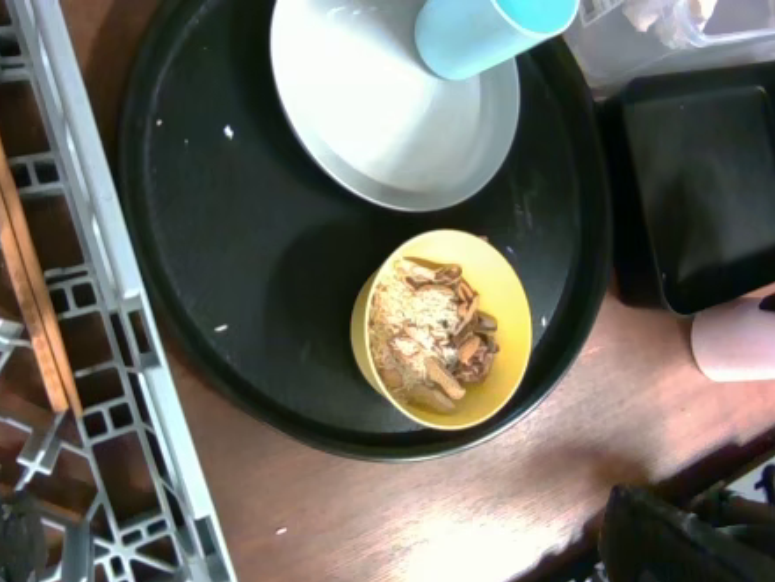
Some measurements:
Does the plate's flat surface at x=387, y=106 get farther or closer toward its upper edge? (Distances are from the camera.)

farther

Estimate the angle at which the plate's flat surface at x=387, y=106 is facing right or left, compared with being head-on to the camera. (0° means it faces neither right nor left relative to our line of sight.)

30 degrees right

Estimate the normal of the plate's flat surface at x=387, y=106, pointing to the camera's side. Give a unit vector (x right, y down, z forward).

x=0.47, y=-0.09, z=-0.88

